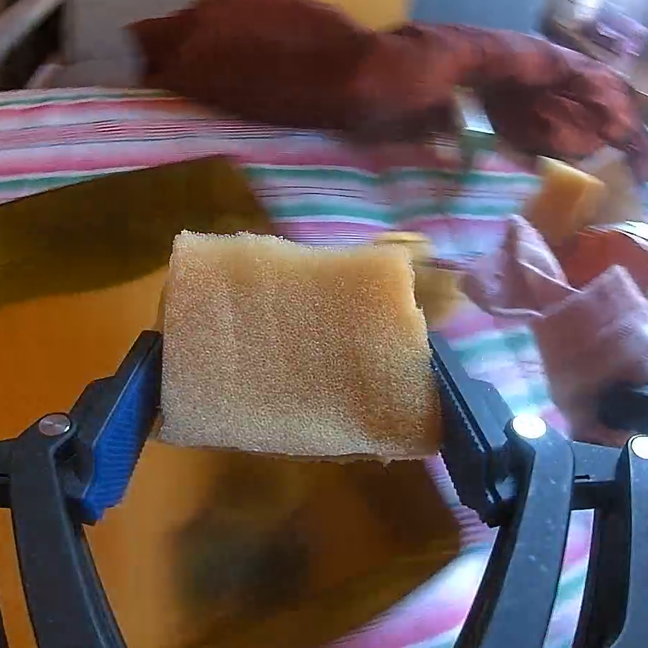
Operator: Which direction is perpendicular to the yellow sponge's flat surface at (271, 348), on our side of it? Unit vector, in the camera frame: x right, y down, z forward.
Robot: [0.18, -0.36, -0.92]
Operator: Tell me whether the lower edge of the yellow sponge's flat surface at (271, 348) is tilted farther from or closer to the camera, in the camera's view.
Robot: closer
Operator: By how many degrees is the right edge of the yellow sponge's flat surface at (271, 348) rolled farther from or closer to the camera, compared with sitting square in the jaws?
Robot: farther by 6°
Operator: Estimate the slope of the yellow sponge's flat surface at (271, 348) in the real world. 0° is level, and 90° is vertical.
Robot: 9°
